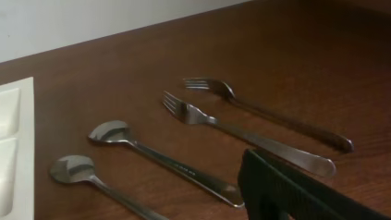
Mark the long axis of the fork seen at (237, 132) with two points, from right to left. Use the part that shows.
(335, 172) and (161, 101)
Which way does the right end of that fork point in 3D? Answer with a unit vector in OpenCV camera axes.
[0.85, 0.32, -0.41]
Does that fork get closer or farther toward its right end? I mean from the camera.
Closer
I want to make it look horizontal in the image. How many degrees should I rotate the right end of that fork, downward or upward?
Turn it upward by 22°
